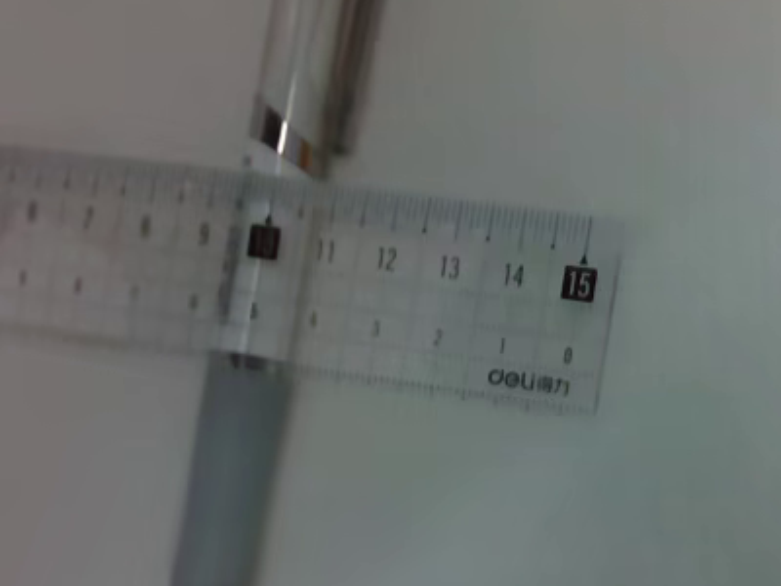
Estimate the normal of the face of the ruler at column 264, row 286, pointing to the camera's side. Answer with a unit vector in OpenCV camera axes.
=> (-0.39, -0.16, -0.91)
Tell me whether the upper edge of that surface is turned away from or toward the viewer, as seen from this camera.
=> Away from the viewer
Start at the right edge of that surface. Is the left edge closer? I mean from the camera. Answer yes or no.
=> No
